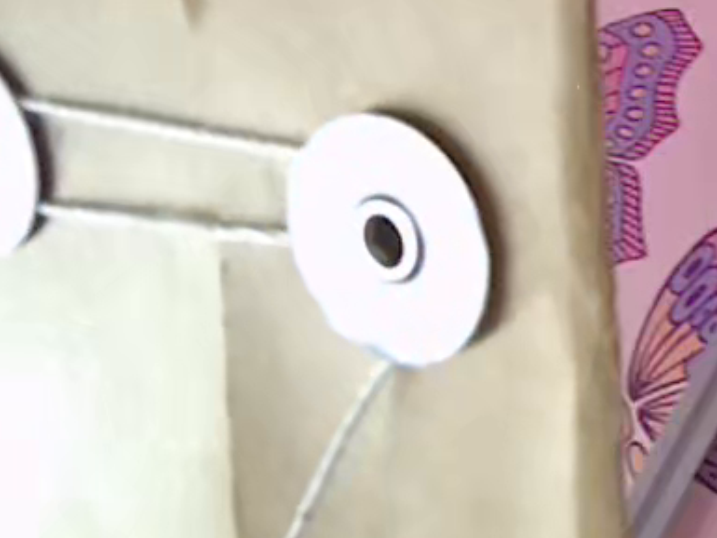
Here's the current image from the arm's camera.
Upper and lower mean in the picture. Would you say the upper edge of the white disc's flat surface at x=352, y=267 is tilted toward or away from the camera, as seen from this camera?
Toward.
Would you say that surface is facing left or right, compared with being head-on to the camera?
Left.
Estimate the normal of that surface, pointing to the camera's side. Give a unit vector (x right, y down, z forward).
x=-0.77, y=0.24, z=-0.59
